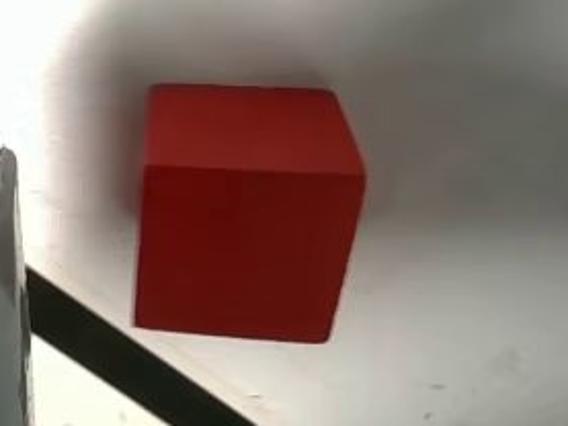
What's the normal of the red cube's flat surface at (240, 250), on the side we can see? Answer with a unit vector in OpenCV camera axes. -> [0.09, 0.52, -0.85]
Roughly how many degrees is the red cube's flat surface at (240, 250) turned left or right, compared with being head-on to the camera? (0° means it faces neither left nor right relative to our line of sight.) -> 3° right
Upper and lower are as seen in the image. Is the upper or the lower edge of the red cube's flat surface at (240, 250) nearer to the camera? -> upper
